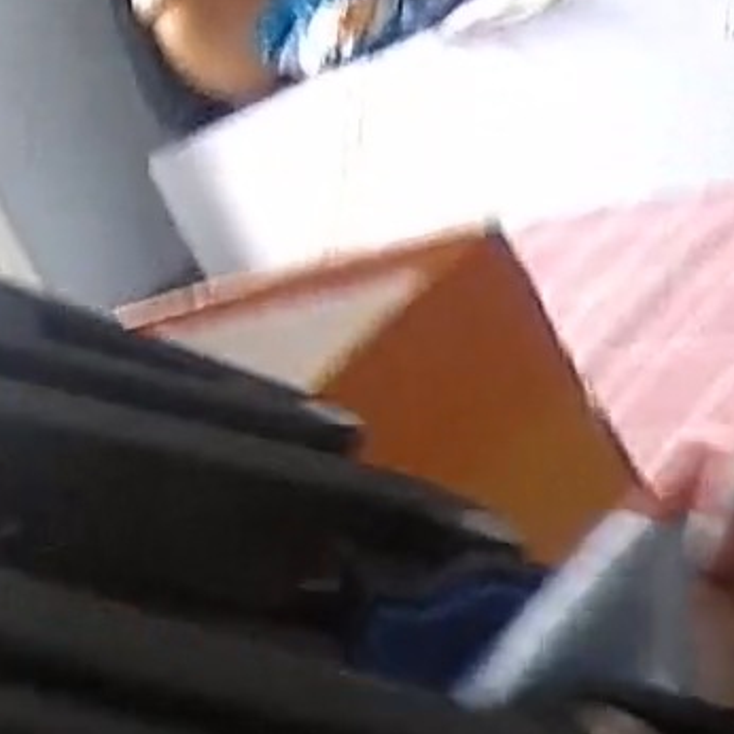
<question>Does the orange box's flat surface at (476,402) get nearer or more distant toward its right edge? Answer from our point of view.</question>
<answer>more distant</answer>
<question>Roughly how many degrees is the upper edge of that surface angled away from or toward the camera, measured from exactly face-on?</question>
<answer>4° away</answer>
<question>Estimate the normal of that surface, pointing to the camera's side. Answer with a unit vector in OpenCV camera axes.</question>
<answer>(0.56, -0.08, -0.83)</answer>
